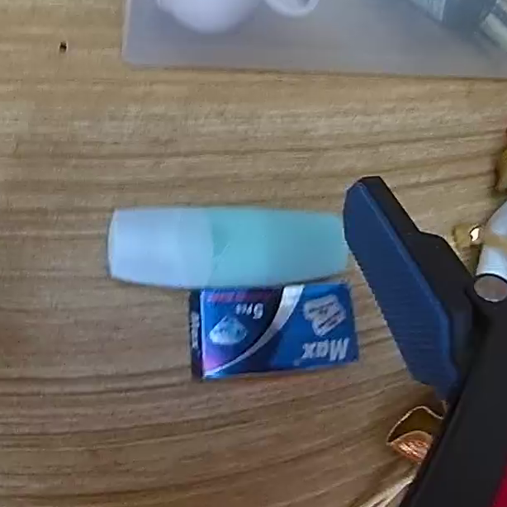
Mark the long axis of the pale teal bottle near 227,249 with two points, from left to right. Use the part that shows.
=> 108,244 and 347,245
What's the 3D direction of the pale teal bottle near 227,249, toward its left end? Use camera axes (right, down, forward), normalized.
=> [-0.94, 0.00, -0.35]
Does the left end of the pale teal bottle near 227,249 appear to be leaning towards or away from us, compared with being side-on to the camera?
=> Towards
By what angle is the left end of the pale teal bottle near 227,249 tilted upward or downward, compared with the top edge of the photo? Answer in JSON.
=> {"direction": "none", "degrees": 0}
